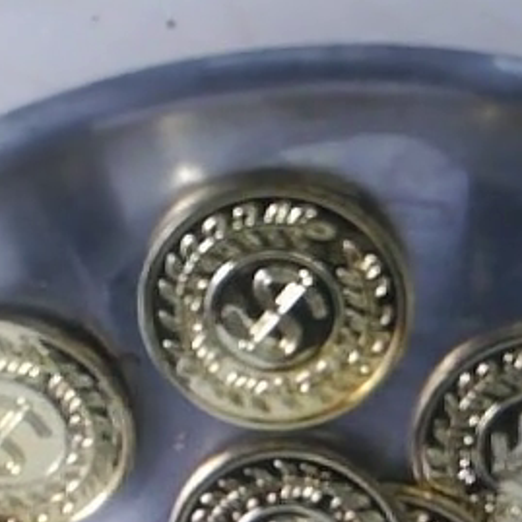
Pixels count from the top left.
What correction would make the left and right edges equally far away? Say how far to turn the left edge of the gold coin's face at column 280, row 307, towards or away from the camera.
Turn it towards the camera by 2 deg.
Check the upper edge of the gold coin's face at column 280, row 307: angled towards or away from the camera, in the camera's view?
Towards.
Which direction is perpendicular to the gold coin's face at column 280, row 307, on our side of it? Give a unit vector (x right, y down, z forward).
(-0.04, 0.30, -0.95)
